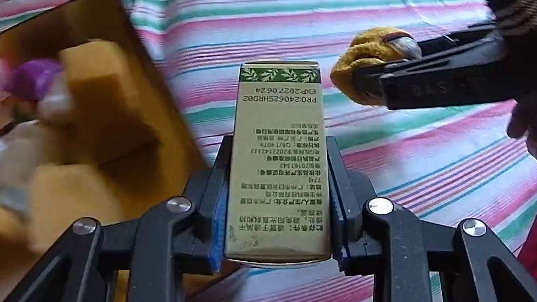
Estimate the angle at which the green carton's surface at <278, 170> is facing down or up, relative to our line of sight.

18° up

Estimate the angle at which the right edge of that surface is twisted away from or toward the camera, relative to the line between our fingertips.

1° away from the camera

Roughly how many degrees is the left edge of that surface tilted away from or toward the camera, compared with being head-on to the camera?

2° toward the camera

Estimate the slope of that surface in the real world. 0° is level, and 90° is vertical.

8°

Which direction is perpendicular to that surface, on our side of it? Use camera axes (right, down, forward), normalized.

(0.01, -0.37, -0.93)

